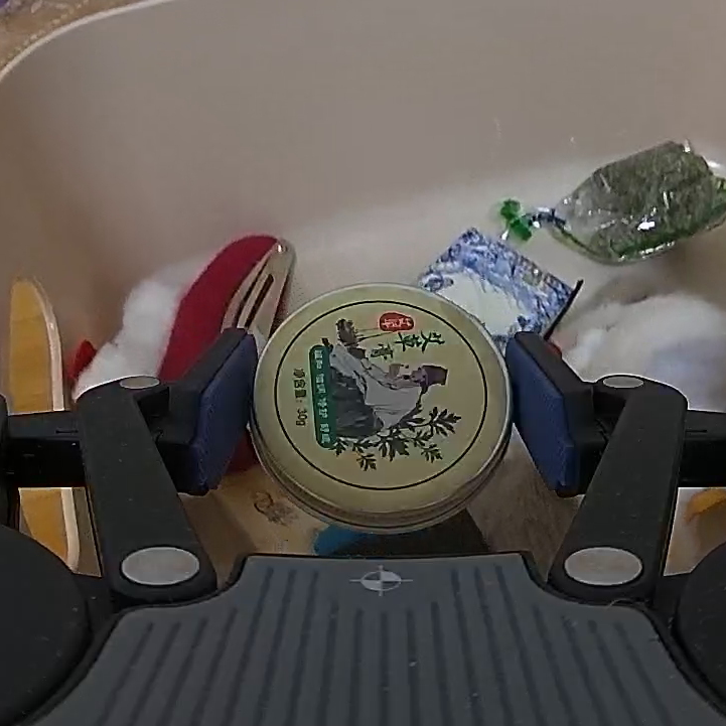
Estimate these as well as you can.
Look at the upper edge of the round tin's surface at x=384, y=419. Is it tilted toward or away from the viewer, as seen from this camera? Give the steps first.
Normal (right, down, forward): x=-0.05, y=-0.42, z=-0.91
Result: Away
